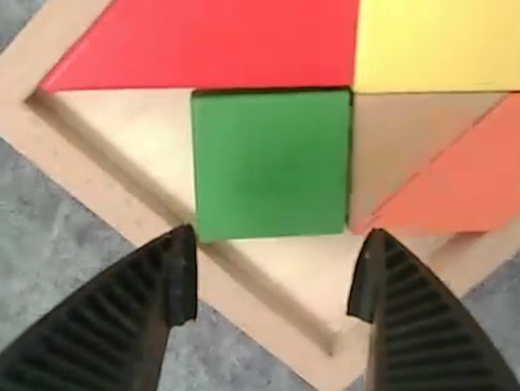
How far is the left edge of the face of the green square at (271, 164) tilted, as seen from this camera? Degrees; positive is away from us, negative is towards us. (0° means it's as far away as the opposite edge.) -5
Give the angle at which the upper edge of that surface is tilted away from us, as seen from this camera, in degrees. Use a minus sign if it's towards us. -22
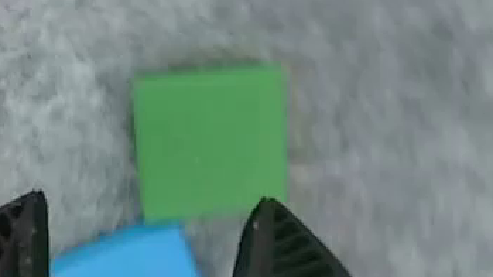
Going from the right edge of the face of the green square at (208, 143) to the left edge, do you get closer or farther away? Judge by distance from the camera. Closer.
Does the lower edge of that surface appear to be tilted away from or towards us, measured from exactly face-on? Away.
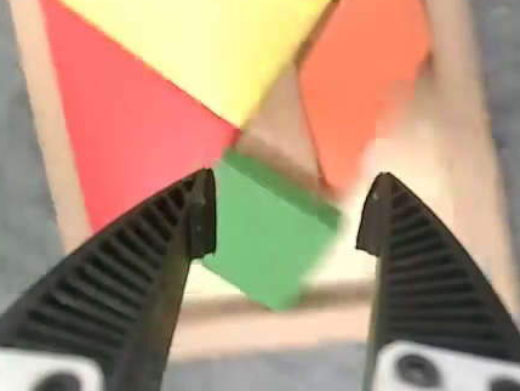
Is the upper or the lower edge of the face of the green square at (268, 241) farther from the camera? Lower.
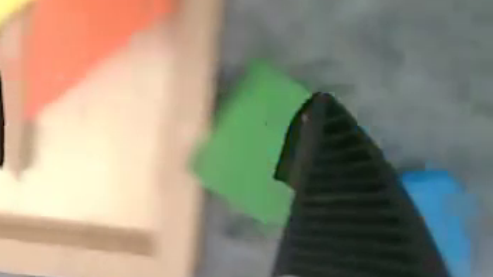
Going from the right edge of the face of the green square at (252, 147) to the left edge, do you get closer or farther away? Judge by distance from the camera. Closer.
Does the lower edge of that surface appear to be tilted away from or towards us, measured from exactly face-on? Away.
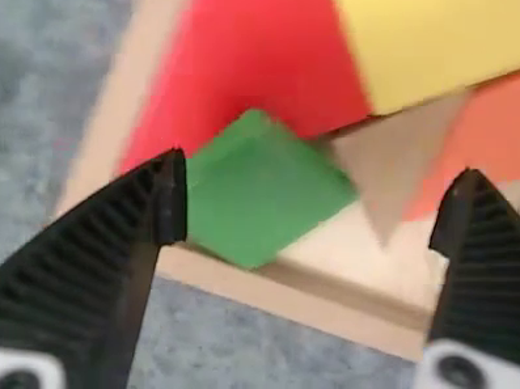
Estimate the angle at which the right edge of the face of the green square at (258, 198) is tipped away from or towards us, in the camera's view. 8° away.
